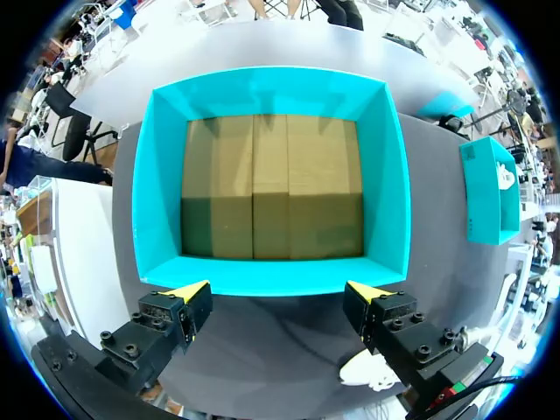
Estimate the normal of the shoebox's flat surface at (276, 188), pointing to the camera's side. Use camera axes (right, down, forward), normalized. (0.02, -0.02, -1.00)
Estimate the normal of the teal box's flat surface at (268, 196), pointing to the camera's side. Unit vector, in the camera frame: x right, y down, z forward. (0.02, -0.02, -1.00)
